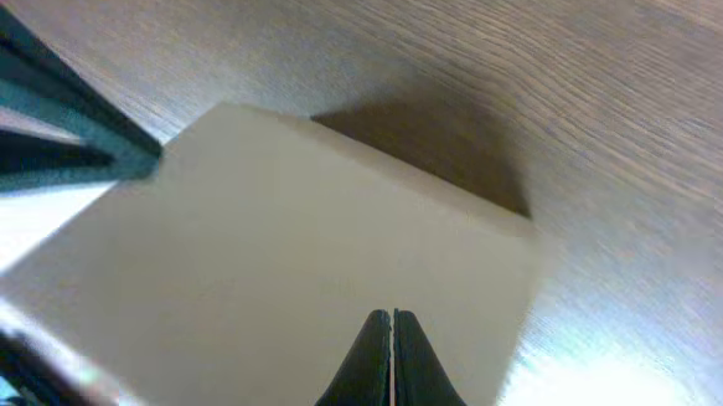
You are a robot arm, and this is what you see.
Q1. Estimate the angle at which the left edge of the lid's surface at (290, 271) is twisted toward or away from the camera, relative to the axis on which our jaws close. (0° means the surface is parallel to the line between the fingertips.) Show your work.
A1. Normal (right, down, forward): [0.03, -0.58, -0.81]
Line between the fingertips: [1.00, 0.01, -0.08]
Result: 6° toward.

